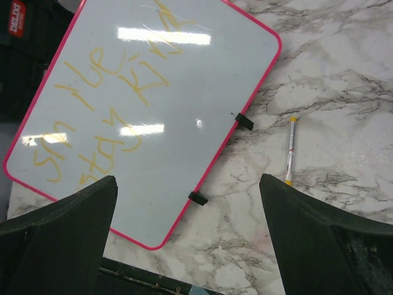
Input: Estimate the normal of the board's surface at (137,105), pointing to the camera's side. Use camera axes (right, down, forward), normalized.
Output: [0.03, 0.15, -0.99]
